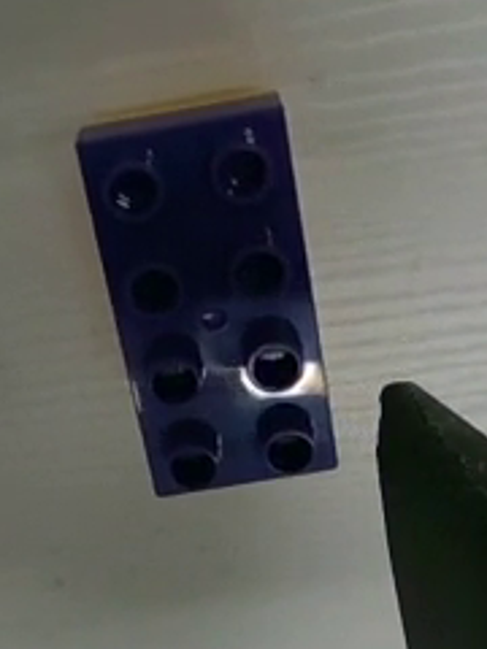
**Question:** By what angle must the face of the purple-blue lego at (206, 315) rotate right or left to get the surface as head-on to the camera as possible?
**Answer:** Turn it 2° left

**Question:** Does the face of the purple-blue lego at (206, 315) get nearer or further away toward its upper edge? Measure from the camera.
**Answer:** Nearer

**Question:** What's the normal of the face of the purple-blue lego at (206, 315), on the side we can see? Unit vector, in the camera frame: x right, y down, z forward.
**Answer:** (0.07, 0.39, -0.92)

